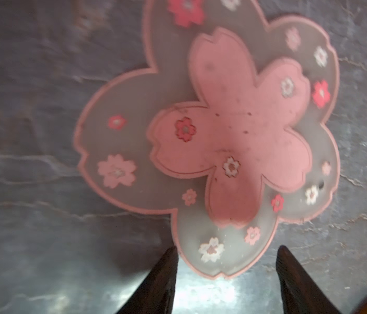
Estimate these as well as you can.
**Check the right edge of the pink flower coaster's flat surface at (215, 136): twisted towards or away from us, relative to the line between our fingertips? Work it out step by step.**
Normal (right, down, forward): (0.09, 0.11, -0.99)
Line between the fingertips: (0.97, 0.00, -0.24)
Result: Away

